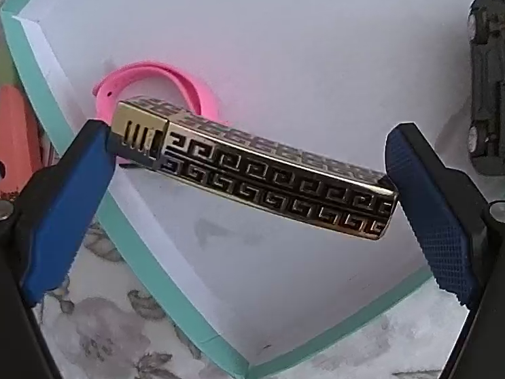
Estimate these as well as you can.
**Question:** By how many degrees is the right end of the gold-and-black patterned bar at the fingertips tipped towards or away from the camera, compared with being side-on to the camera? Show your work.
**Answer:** Ends: right column 394, row 215; left column 113, row 115
Axis, left to right (right, down, forward): x=0.94, y=0.34, z=0.01
Result: 1° towards the camera

